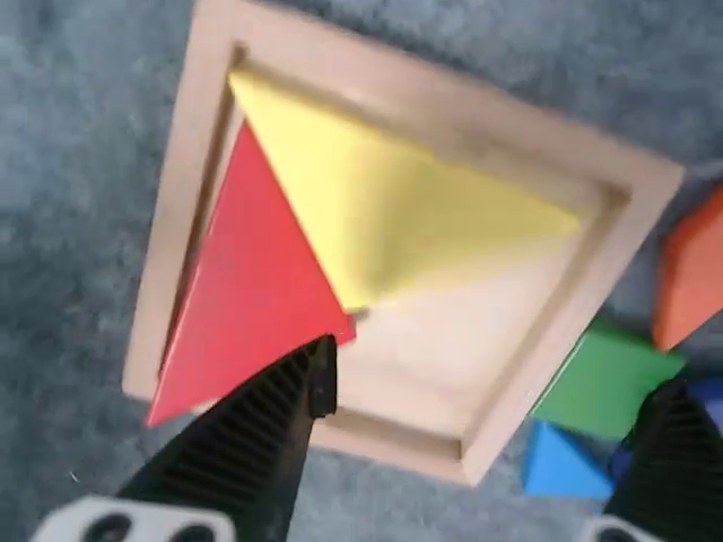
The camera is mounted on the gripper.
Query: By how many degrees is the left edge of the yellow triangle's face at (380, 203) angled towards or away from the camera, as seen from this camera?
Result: 0 deg
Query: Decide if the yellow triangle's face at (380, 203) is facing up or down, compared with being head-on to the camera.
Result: Down
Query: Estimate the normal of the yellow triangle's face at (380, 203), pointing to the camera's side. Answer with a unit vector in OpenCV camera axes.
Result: x=-0.03, y=0.48, z=-0.88
